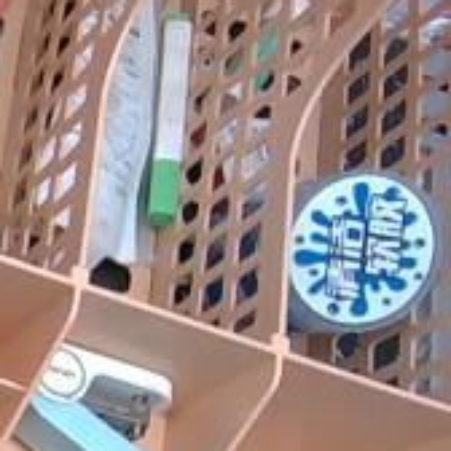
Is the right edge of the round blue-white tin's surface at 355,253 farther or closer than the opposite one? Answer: Farther
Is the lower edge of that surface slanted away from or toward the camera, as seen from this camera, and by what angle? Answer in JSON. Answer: {"direction": "toward", "degrees": 4}
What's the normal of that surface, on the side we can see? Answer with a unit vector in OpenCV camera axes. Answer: [0.49, -0.09, -0.87]
